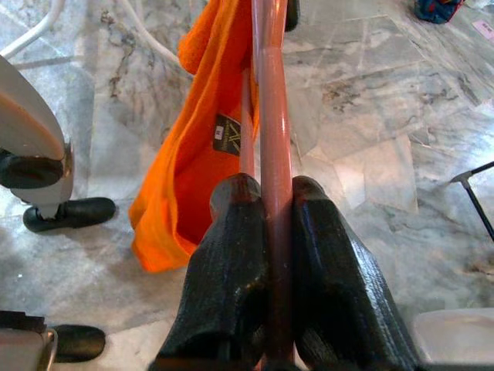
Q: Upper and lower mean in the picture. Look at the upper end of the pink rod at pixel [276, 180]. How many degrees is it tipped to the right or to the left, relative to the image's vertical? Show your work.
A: Ends: upper [269, 0]; lower [283, 359]
Result: left by 2°
